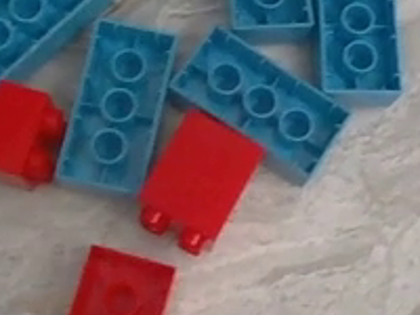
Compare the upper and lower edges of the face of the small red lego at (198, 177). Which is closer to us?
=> lower
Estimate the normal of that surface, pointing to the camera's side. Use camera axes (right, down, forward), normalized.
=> (0.05, -0.22, -0.97)
